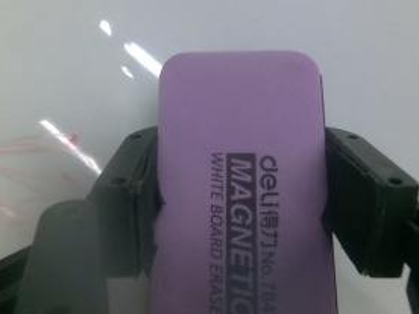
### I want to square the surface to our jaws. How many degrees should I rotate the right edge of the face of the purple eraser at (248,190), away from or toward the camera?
Turn it away from the camera by 3 degrees.

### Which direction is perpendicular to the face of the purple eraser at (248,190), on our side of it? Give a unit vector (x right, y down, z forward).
(-0.05, -0.06, -1.00)

